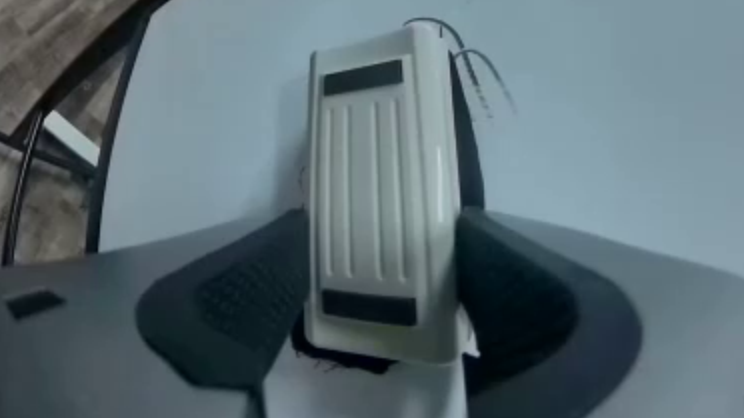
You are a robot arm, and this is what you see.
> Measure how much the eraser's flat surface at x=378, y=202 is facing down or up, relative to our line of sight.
down by 1°
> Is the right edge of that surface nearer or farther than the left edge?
nearer
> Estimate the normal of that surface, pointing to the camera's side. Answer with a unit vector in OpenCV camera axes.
[-0.30, 0.03, -0.95]
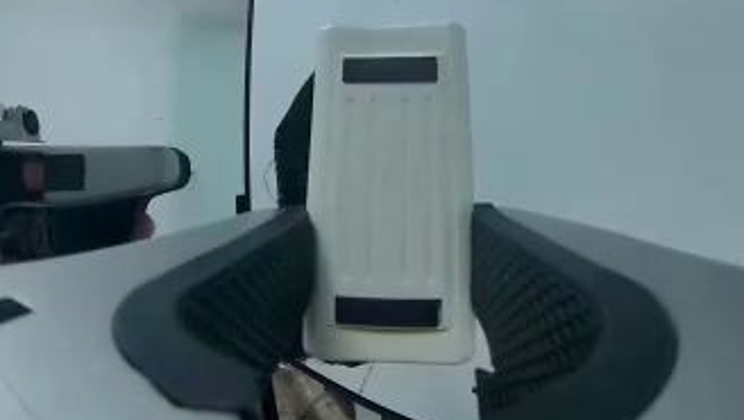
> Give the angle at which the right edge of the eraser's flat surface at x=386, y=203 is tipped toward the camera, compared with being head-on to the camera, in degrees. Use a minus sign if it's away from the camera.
6
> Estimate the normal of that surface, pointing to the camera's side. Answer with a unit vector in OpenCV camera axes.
[-0.15, 0.09, -0.98]
